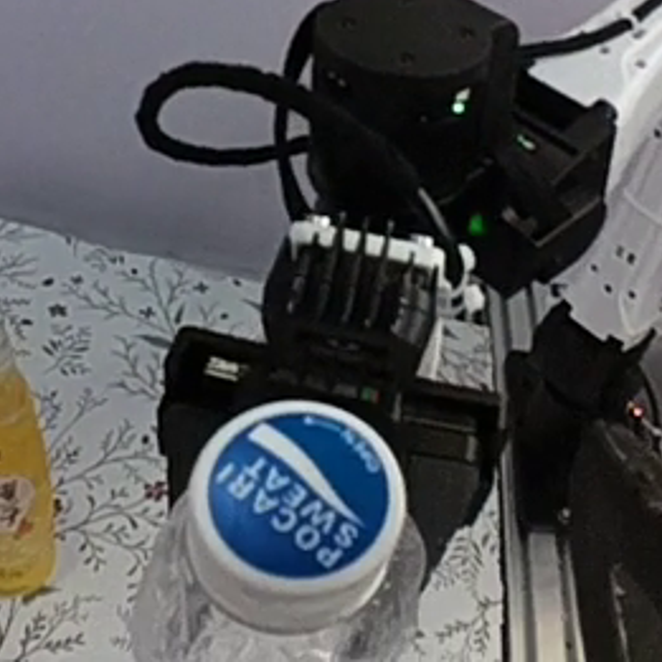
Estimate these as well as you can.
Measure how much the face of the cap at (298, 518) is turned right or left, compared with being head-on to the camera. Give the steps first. Normal (right, down, forward): [0.14, -0.32, -0.94]
Result: right by 6°
